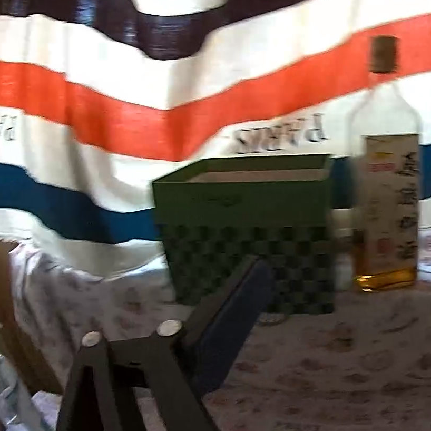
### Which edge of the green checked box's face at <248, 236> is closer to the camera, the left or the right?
right

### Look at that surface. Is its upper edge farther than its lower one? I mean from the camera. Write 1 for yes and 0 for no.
0

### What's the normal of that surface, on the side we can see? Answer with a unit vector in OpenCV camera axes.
(-0.39, 0.33, -0.86)

